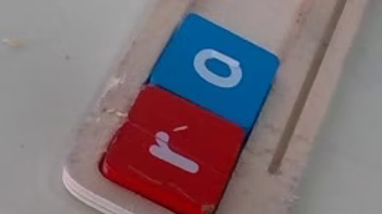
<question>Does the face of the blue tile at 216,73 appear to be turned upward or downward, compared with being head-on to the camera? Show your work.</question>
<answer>Normal (right, down, forward): (0.26, -0.64, -0.72)
Result: up</answer>
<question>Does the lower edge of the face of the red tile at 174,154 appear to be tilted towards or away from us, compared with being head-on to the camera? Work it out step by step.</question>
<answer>Normal (right, down, forward): (0.25, -0.63, -0.73)
Result: towards</answer>
